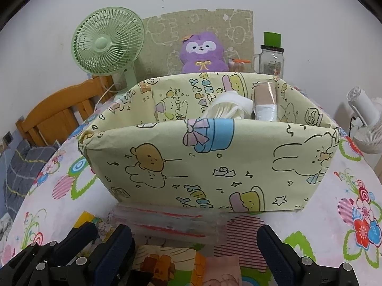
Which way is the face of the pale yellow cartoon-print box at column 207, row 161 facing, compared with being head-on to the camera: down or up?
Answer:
down
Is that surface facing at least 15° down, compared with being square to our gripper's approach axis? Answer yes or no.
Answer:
yes
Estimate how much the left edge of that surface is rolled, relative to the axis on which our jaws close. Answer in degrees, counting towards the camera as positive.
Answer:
-4
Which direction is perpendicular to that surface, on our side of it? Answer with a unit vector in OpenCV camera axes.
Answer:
[-0.08, 0.59, -0.80]
